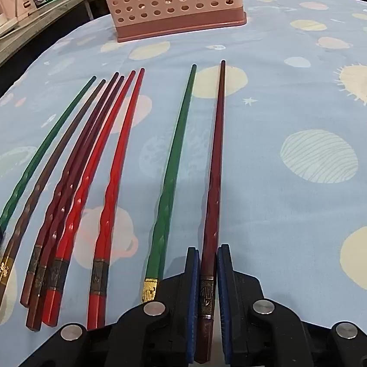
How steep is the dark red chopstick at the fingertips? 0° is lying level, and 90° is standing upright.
1°

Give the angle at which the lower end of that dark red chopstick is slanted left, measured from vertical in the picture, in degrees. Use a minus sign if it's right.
4

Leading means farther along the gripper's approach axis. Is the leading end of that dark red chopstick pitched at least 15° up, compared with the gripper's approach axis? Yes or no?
yes

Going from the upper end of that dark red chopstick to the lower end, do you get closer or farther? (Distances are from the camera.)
closer

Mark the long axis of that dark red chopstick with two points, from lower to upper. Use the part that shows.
(201,363) and (223,60)

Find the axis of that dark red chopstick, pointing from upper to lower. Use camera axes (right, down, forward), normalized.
[-0.13, 0.80, -0.59]

